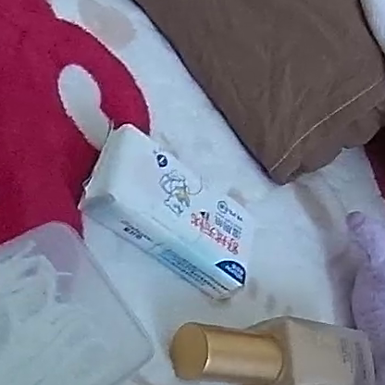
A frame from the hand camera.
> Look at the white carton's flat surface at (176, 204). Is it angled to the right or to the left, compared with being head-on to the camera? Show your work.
Normal (right, down, forward): (0.64, -0.42, -0.64)
Result: To the right
